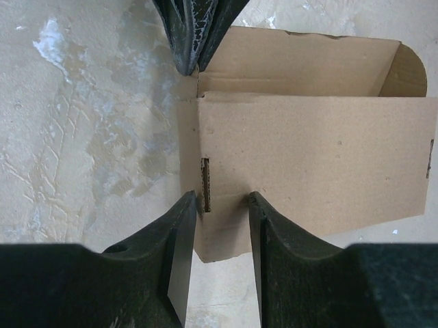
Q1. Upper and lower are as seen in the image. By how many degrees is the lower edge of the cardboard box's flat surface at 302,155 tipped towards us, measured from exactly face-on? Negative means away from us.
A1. -8

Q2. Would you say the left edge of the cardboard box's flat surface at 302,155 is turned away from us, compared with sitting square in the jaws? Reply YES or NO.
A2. NO

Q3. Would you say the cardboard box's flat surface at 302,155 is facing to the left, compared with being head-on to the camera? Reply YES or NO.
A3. NO

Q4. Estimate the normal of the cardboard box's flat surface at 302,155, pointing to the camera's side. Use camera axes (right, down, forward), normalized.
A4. [0.33, 0.13, -0.94]

